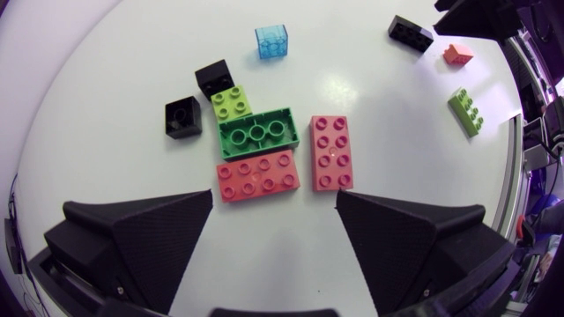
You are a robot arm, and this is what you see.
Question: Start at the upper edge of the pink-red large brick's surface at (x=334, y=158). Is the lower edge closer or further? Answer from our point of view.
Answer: closer

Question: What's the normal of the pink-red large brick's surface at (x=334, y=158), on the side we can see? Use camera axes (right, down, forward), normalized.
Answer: [0.03, -0.18, -0.98]

